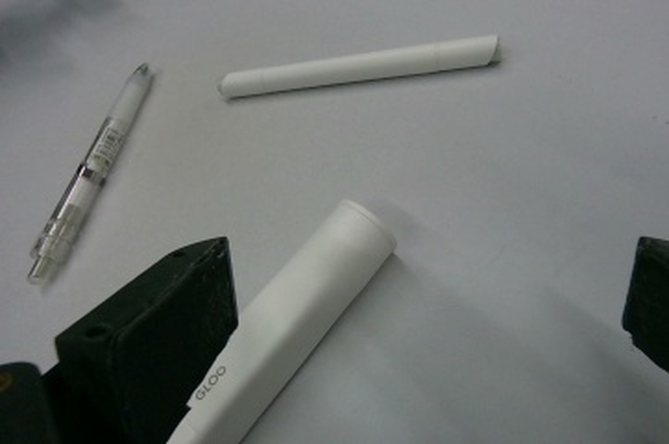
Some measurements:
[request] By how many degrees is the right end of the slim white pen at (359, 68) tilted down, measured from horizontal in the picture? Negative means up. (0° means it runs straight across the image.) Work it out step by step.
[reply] Ends: right (498, 49); left (219, 87)
Result: -8
